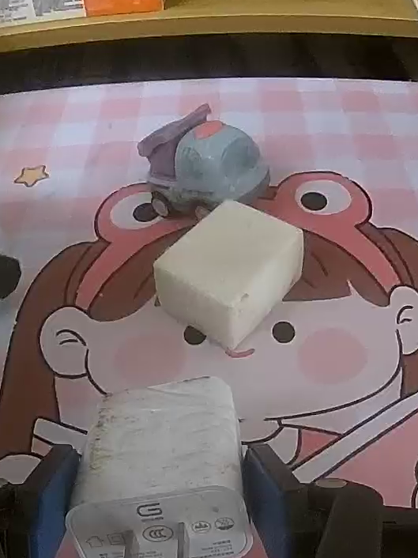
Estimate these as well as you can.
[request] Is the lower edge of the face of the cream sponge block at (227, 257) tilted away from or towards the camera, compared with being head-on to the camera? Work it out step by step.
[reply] Normal (right, down, forward): (-0.05, -0.62, -0.78)
Result: Towards the camera.
